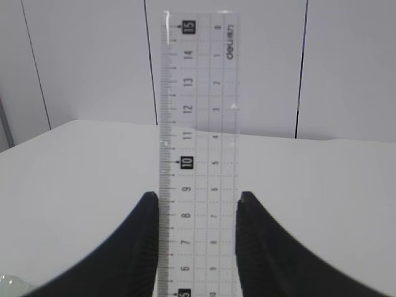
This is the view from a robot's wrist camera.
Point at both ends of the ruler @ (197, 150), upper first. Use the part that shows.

(193, 12) and (202, 296)

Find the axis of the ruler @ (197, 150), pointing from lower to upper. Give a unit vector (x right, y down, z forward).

[-0.03, -0.99, -0.12]

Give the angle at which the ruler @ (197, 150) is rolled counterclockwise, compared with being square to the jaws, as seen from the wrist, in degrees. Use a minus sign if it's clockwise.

2

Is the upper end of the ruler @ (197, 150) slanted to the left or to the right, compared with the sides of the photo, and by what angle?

2° left

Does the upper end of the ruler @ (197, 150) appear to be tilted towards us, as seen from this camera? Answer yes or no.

yes

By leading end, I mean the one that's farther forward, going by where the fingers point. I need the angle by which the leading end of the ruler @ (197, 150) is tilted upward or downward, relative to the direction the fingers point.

70° up

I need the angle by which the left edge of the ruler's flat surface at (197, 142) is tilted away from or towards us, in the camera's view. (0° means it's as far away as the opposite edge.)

1° towards

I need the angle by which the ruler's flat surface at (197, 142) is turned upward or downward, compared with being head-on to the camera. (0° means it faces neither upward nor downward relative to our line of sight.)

6° down

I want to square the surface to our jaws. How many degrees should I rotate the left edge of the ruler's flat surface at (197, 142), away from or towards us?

0°

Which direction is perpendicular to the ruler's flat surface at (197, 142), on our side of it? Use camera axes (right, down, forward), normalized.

[0.03, 0.12, -0.99]

